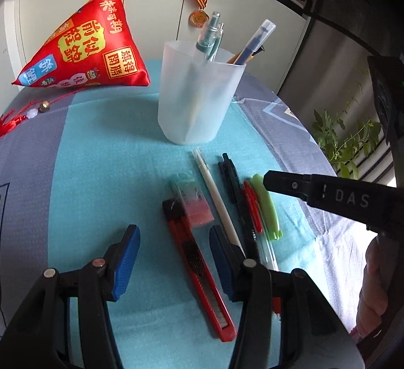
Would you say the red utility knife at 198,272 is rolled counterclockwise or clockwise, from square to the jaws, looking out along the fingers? counterclockwise
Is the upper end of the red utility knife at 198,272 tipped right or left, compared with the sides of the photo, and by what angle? 24 degrees left
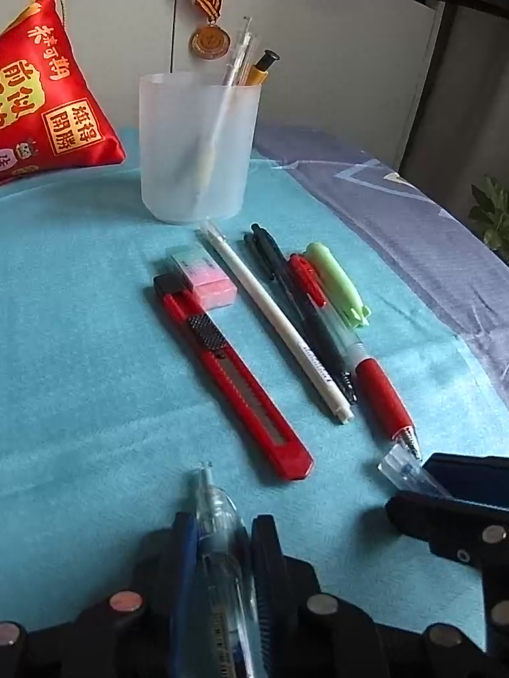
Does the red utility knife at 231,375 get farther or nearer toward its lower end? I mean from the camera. nearer
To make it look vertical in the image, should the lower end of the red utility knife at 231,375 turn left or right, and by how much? turn it 35 degrees left
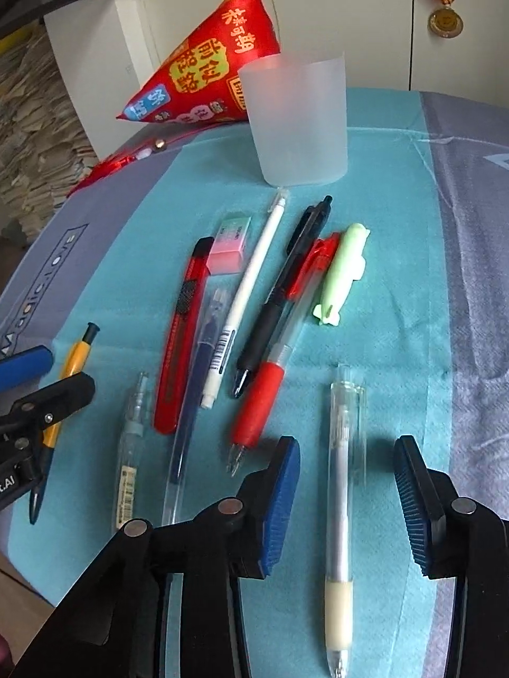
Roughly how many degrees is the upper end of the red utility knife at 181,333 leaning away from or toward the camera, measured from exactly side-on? 31 degrees away from the camera
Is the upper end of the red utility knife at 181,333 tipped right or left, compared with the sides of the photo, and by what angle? 12 degrees right
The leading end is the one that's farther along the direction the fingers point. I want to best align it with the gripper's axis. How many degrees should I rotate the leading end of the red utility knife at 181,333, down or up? turn it 50 degrees down
